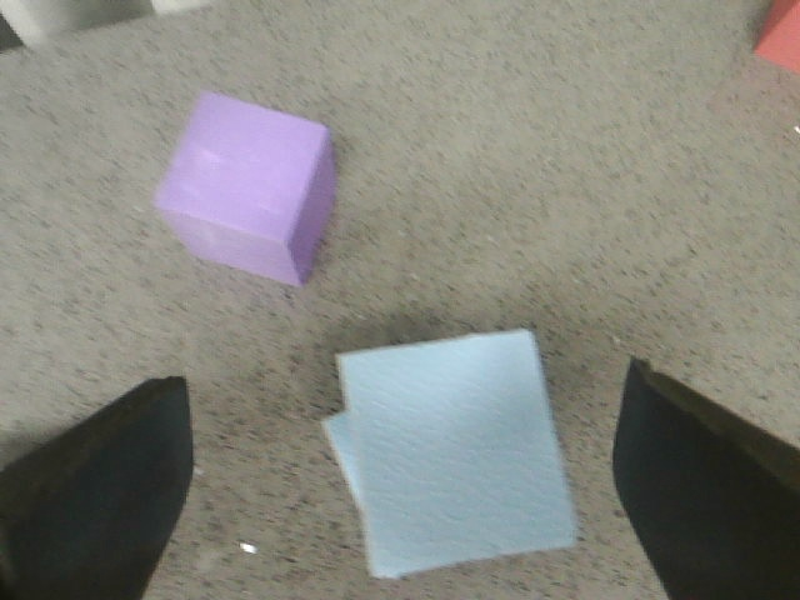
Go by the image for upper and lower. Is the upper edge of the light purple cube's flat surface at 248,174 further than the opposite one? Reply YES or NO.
YES

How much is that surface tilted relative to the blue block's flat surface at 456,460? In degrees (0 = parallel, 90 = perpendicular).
2°

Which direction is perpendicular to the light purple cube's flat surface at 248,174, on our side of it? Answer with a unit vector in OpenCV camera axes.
x=0.06, y=-0.27, z=-0.96

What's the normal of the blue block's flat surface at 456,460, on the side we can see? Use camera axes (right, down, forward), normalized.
x=0.03, y=-0.28, z=-0.96

